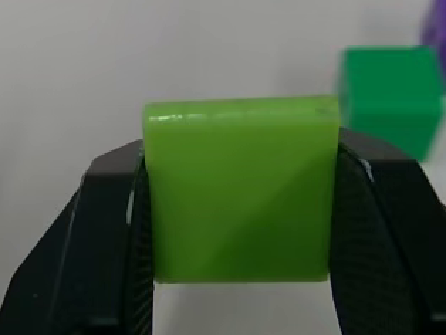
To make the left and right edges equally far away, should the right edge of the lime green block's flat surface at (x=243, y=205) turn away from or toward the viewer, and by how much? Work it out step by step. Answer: Normal (right, down, forward): [0.02, 0.52, -0.86]
Result: Turn it 3 deg toward the viewer.
